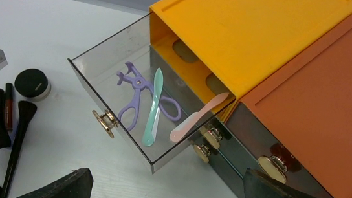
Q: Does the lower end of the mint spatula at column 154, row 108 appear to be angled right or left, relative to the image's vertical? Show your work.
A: Ends: lower column 148, row 146; upper column 161, row 68
Result: Left.
